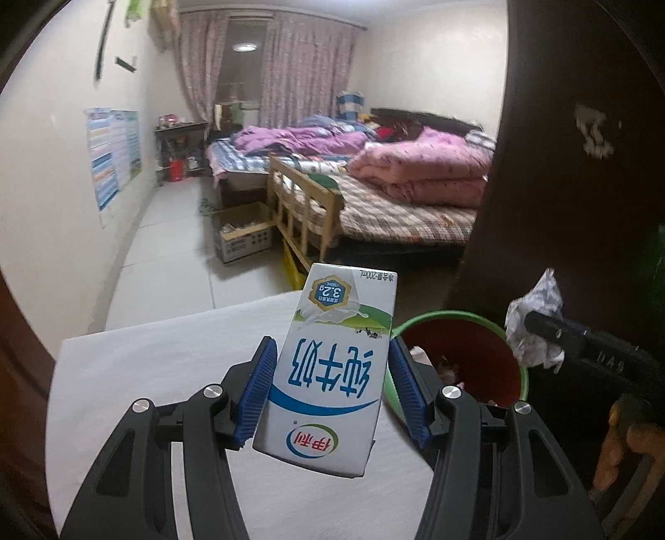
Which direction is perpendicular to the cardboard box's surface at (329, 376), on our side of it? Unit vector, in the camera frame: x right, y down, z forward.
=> (-0.08, -0.64, -0.76)
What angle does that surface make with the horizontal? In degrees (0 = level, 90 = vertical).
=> 17 degrees
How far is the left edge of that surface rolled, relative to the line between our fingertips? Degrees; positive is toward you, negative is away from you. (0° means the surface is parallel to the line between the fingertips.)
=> -5
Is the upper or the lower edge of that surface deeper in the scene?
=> the upper edge
